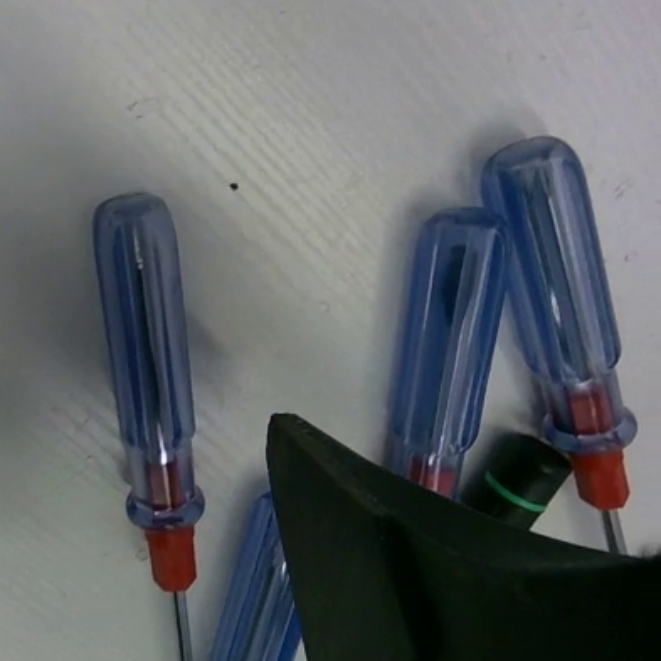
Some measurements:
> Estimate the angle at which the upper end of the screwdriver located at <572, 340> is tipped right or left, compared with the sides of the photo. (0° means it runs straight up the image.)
left by 12 degrees
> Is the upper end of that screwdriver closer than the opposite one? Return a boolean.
true
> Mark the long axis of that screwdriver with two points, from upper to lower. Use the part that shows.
<530, 139> and <615, 552>
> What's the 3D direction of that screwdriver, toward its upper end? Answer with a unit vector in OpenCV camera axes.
x=-0.30, y=-0.85, z=-0.43
